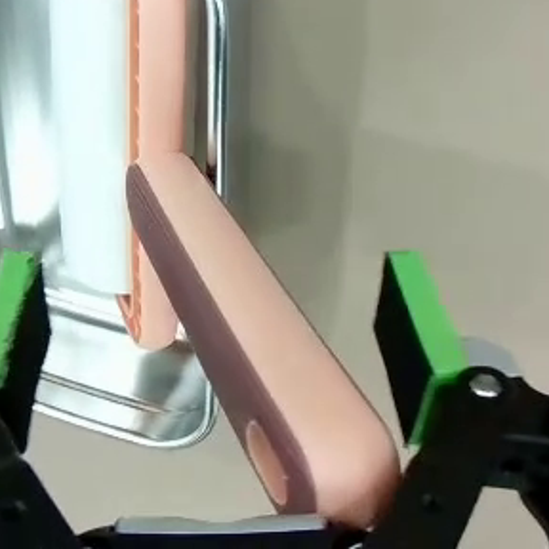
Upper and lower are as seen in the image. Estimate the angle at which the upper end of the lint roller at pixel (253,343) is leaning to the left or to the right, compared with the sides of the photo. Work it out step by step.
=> Ends: upper (147,154); lower (365,528)
Result: Left by 30 deg
